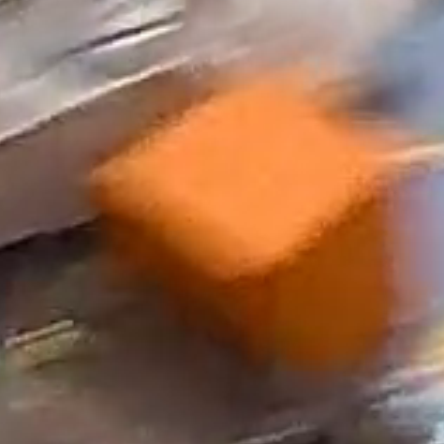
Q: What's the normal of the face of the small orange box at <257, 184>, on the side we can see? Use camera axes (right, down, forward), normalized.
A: [-0.15, -0.70, -0.70]
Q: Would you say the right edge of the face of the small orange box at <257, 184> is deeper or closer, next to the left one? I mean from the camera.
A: Closer.
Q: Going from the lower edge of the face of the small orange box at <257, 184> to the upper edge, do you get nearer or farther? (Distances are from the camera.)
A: Farther.
